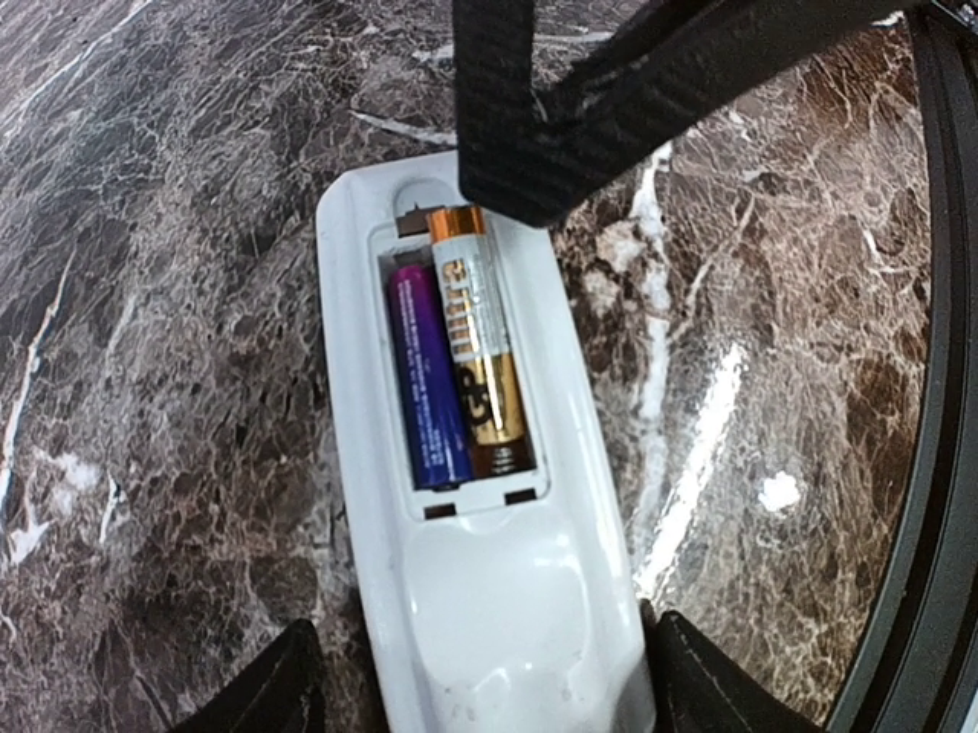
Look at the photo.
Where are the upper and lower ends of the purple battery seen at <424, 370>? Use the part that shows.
<408, 251> and <443, 488>
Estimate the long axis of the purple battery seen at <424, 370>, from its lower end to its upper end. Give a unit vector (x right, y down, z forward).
x=-0.18, y=-0.94, z=0.30
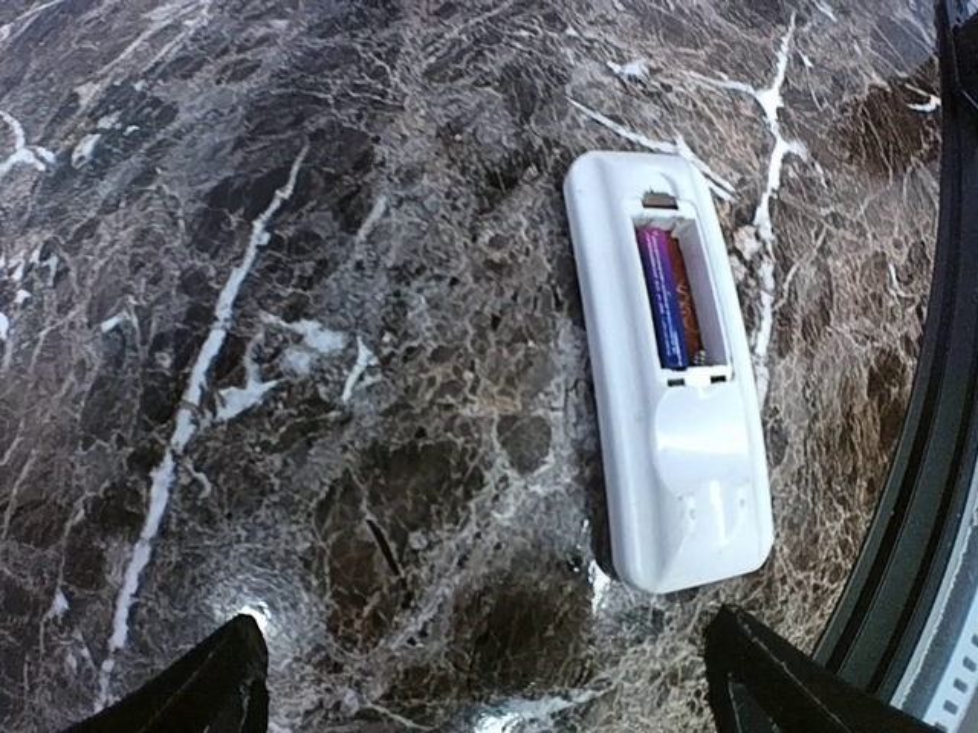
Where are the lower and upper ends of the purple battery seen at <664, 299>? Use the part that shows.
<676, 370> and <649, 228>
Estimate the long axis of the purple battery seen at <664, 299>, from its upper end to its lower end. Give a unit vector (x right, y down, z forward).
x=0.08, y=0.97, z=-0.24
